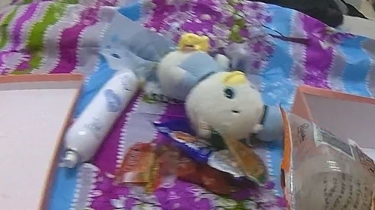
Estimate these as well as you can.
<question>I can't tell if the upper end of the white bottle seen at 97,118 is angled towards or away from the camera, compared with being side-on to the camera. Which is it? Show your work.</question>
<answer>Ends: upper 133,72; lower 65,166
Axis, lower to upper (right, down, forward): x=0.30, y=-0.56, z=0.77
Result: away</answer>
